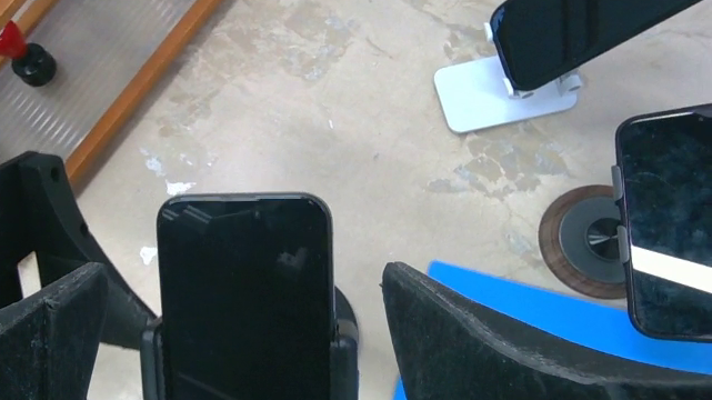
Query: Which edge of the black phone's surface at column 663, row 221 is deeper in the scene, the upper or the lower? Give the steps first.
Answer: Normal (right, down, forward): x=-0.44, y=-0.27, z=-0.86
Result: the upper edge
